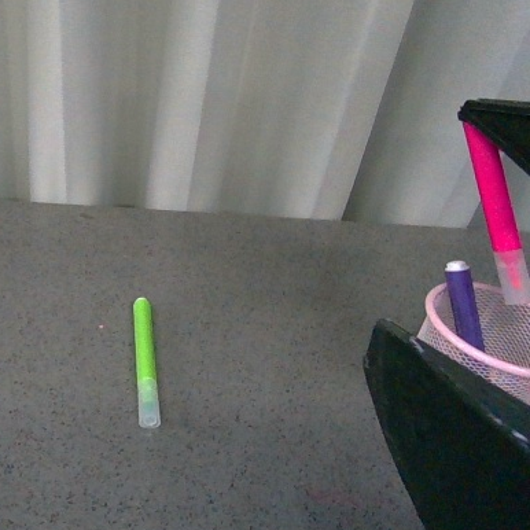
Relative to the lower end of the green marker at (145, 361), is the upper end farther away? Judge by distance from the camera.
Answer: Yep.
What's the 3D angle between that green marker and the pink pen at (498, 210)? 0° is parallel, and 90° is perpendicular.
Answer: 67 degrees.
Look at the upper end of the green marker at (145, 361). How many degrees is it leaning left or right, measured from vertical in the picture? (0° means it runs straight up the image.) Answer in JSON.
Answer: {"direction": "left", "degrees": 4}
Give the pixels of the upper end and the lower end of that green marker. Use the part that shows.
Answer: (141, 298) and (149, 427)
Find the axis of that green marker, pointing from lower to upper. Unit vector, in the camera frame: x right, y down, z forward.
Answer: (-0.21, -0.62, 0.75)
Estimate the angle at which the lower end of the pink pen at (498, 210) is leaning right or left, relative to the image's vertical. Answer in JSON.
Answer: {"direction": "right", "degrees": 15}
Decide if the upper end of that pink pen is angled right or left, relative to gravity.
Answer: Left.
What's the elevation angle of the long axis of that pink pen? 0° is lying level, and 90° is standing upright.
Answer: 58 degrees.
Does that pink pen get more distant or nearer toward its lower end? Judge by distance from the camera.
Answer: More distant.
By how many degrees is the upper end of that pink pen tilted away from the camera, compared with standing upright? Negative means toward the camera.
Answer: 0
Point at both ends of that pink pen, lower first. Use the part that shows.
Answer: (522, 303) and (474, 119)
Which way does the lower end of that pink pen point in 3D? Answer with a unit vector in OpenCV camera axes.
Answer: (0.29, 0.90, 0.31)
